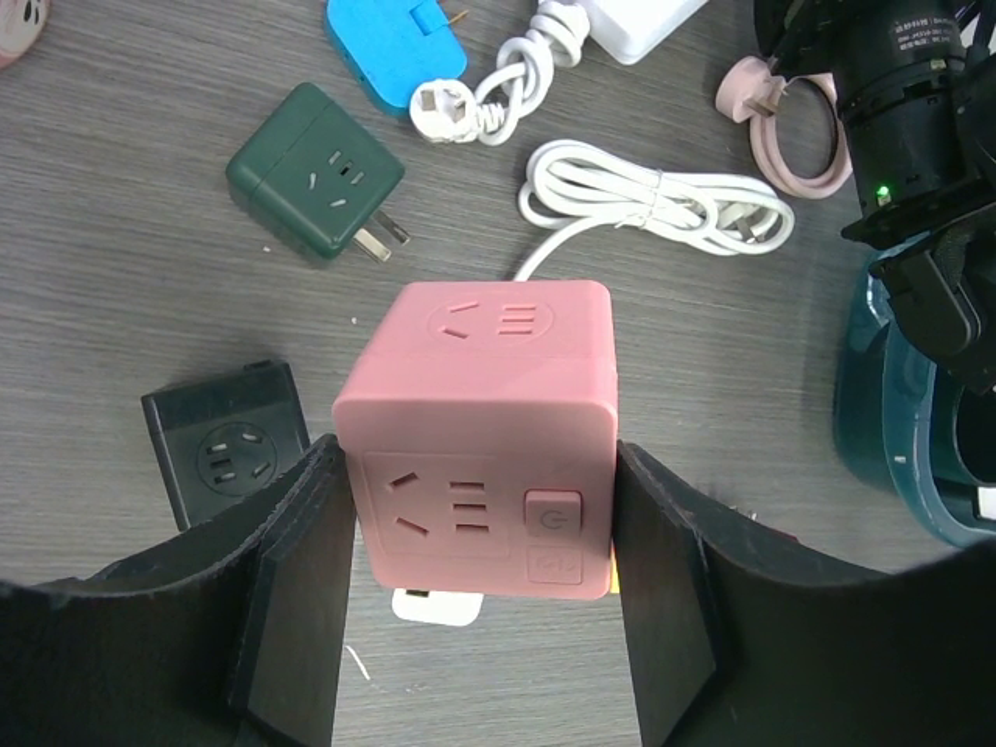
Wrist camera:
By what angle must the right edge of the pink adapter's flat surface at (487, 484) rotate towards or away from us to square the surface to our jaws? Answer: Turn it away from us by 8°
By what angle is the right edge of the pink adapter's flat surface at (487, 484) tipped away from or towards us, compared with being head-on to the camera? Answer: Towards us by 11°
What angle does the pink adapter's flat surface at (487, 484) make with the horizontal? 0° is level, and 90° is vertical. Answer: 38°
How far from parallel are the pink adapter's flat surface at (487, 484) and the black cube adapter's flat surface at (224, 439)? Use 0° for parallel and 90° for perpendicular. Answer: 38°
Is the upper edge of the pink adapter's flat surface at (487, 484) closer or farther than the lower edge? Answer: Closer
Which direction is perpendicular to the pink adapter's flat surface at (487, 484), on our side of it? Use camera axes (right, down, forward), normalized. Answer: (-0.14, 0.46, -0.88)
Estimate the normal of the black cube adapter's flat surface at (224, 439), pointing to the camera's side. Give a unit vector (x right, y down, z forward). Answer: (0.36, 0.04, -0.93)
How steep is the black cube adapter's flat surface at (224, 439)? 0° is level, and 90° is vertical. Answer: 0°
